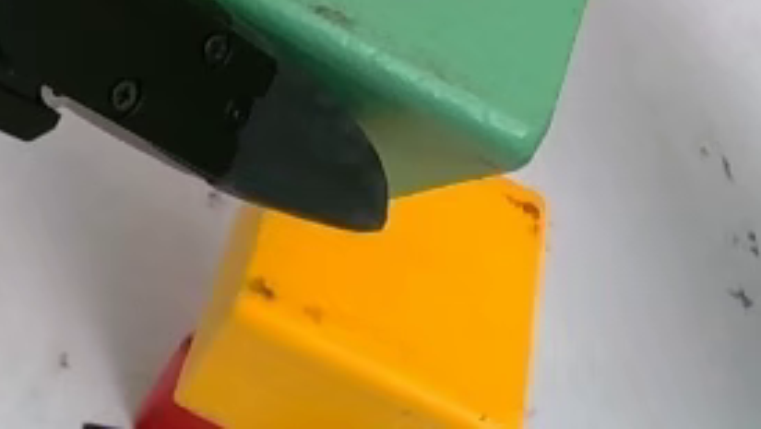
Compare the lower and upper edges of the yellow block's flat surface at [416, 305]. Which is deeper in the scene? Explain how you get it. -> Normal (right, down, forward): [0.40, -0.38, -0.83]
Result: Upper.
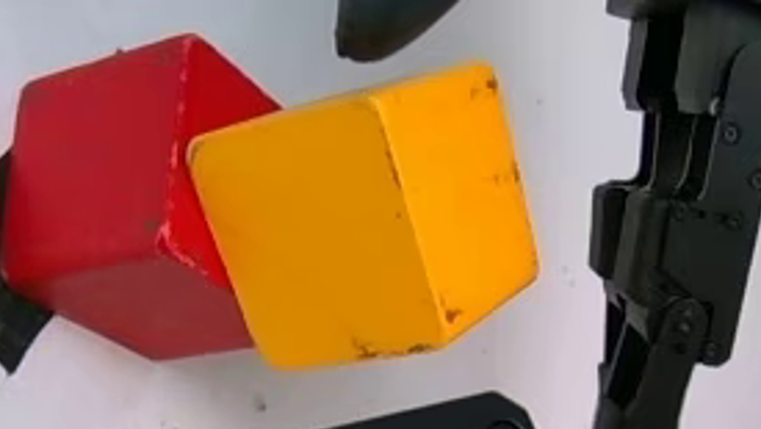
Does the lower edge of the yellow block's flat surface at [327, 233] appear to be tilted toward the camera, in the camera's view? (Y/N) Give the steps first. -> Normal (right, down, forward): [-0.48, 0.27, -0.83]
Result: N
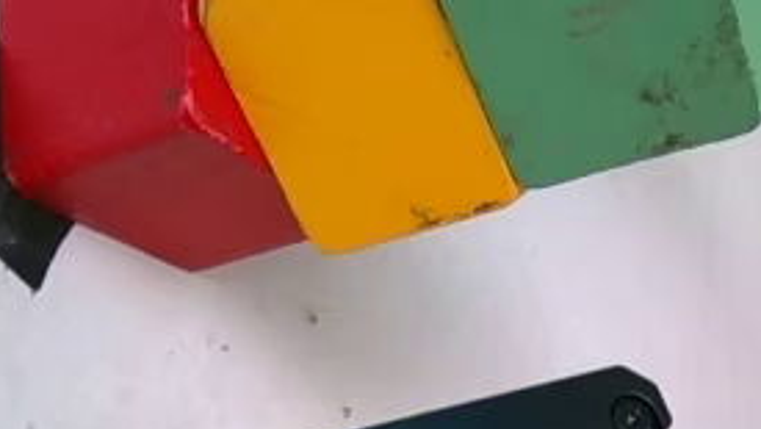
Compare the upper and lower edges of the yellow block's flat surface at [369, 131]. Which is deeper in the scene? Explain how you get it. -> Normal (right, down, forward): [-0.45, 0.33, -0.83]
Result: Lower.
